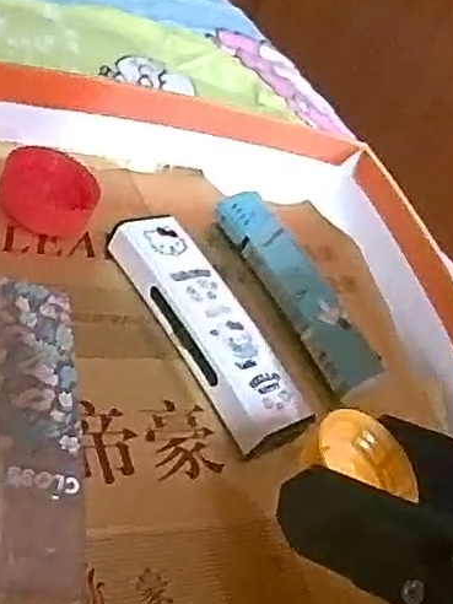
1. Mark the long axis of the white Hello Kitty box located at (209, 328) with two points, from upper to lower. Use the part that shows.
(130, 213) and (280, 447)
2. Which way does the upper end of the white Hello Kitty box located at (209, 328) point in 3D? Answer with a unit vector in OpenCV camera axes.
[-0.54, -0.75, 0.37]
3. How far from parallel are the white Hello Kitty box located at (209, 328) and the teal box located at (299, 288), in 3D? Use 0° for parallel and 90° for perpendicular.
1 deg
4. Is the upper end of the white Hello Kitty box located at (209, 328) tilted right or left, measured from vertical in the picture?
Left
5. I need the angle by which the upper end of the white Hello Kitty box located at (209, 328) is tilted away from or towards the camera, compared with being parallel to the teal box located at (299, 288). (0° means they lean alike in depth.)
0 deg
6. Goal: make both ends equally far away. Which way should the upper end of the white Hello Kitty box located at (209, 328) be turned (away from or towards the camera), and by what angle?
Turn it towards the camera by 22 deg
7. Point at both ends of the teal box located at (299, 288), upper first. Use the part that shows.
(228, 193) and (362, 388)
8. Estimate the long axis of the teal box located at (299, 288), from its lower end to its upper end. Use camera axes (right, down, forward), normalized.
[-0.53, -0.76, 0.38]
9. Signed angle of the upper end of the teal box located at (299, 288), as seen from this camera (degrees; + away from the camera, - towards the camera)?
20
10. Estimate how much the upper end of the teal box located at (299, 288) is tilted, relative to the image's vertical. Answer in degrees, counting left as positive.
35
